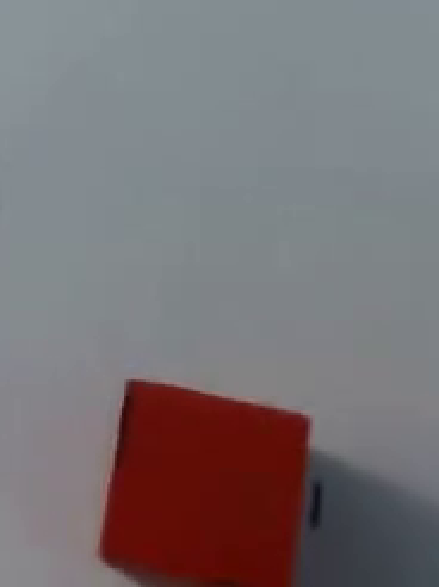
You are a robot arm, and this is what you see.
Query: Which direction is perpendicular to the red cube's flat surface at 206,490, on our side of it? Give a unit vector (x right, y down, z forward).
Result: [-0.04, -0.28, -0.96]
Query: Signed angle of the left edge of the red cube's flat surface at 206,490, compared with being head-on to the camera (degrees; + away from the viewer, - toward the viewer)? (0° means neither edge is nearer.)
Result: 3
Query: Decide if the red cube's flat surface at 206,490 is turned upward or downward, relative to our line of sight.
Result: up
